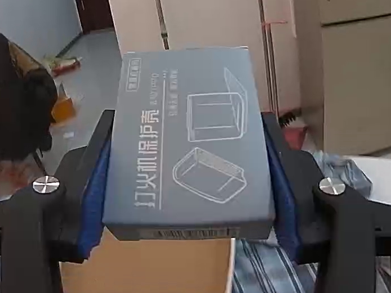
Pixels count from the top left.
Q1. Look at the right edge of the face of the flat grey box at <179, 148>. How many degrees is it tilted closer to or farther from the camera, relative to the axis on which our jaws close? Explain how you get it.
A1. Normal (right, down, forward): x=-0.06, y=-0.45, z=-0.89
Line between the fingertips: x=1.00, y=0.00, z=0.03
Result: 5 degrees closer

